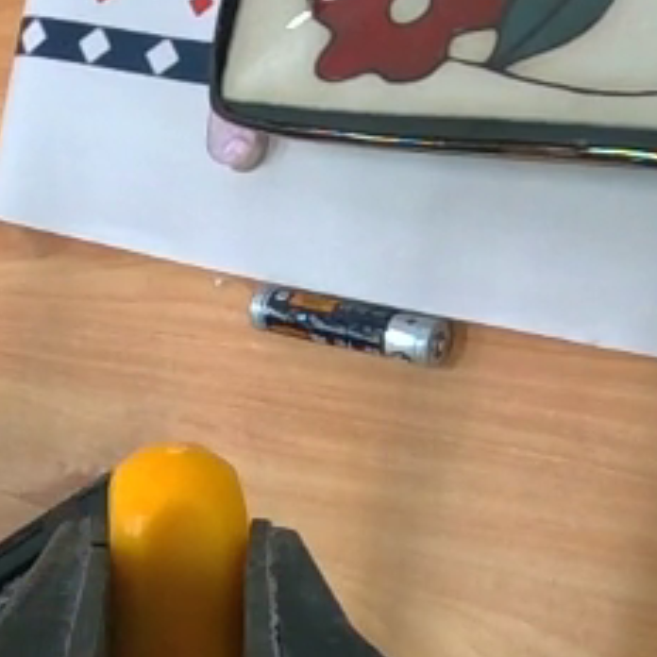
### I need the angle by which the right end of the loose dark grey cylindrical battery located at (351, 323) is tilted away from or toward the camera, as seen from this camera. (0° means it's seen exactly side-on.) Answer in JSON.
{"direction": "toward", "degrees": 28}

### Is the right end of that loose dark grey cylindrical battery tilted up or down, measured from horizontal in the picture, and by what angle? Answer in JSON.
{"direction": "down", "degrees": 12}

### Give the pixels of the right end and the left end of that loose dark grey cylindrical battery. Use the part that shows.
(453, 345) and (251, 303)

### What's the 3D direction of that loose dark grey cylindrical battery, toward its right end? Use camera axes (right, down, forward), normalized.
[0.85, 0.19, -0.49]

